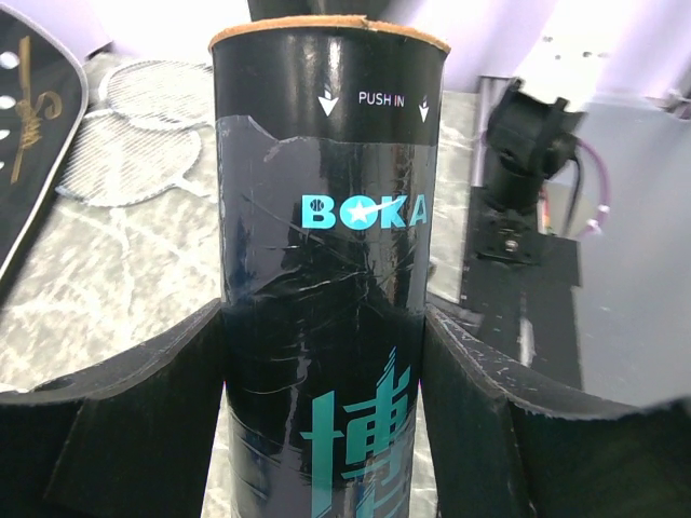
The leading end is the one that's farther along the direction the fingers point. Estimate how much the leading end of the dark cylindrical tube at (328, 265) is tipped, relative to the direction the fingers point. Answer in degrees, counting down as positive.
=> -55
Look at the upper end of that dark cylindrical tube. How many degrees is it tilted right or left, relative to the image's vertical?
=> Right by 1 degree
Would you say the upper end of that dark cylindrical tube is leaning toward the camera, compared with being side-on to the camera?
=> Yes
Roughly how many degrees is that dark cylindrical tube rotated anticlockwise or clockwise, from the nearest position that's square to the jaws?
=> Clockwise by 1 degree
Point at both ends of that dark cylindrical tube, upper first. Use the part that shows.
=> (333, 15) and (324, 517)
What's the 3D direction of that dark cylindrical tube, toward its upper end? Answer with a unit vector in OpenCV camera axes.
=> (0.03, -0.97, -0.25)
